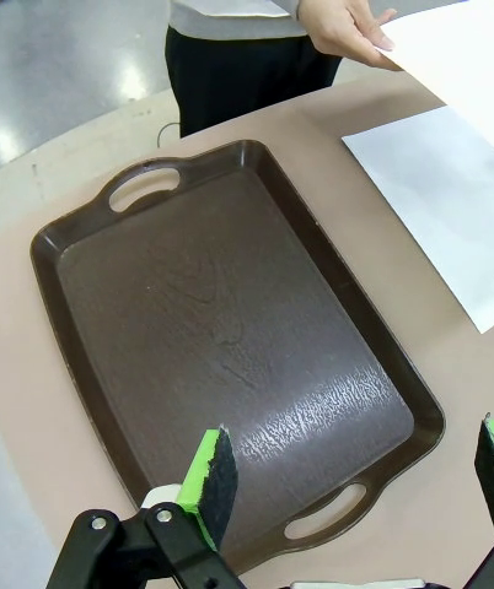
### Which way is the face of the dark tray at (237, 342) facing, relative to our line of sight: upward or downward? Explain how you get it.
Normal (right, down, forward): [0.00, -0.37, -0.93]
Result: up

